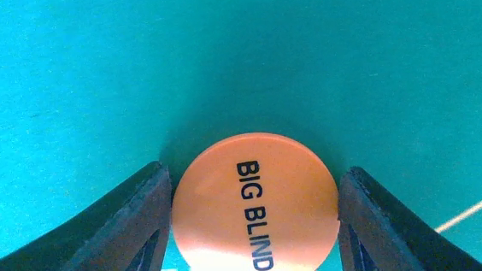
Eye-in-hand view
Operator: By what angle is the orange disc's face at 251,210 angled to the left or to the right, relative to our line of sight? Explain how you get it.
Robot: Normal (right, down, forward): [0.00, 0.29, -0.96]
Result: Right by 2°.
